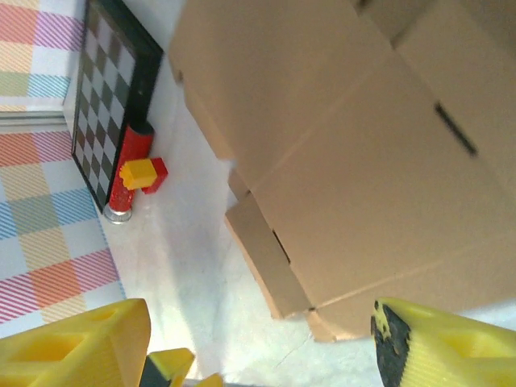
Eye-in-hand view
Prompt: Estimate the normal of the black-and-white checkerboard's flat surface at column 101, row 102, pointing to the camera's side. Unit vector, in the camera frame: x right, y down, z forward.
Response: x=-0.69, y=0.19, z=-0.69

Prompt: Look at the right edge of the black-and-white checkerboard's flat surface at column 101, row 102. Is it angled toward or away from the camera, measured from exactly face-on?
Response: toward

